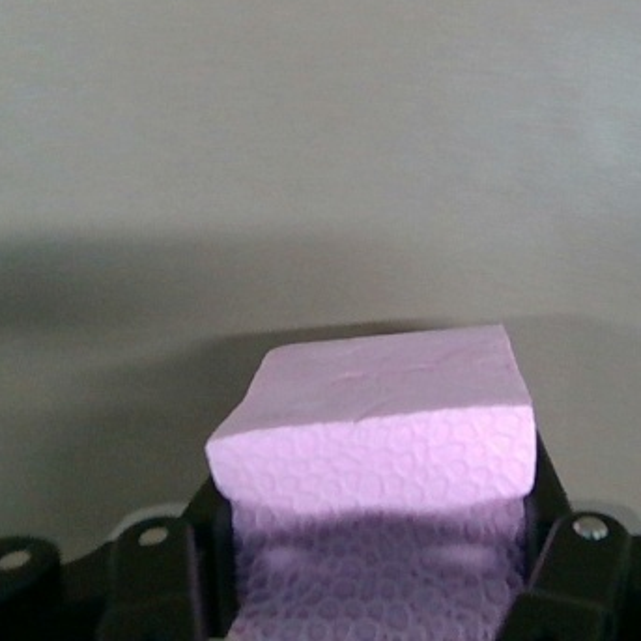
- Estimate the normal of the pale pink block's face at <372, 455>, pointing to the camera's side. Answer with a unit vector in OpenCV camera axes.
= [-0.17, 0.23, -0.96]
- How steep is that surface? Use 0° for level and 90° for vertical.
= 4°
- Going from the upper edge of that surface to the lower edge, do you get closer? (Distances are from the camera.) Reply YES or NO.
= NO
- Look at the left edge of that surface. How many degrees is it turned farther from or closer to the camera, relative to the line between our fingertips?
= farther by 1°
